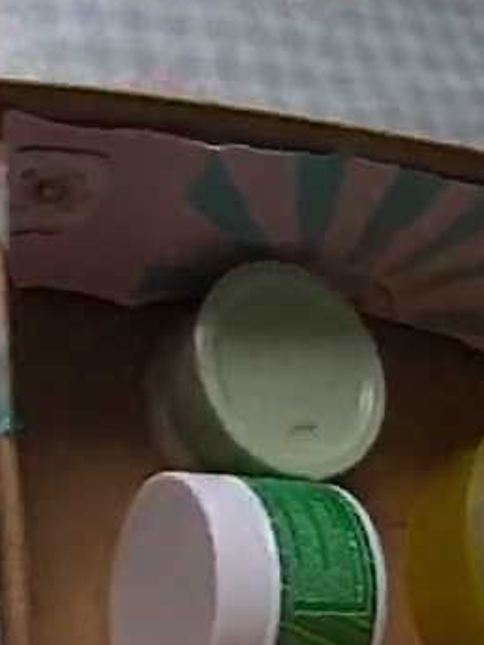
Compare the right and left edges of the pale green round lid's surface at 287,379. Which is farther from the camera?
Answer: the right edge
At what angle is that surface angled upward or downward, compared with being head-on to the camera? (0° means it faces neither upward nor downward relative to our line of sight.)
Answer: upward by 23°
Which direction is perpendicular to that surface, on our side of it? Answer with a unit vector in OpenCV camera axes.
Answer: [0.47, -0.38, -0.79]
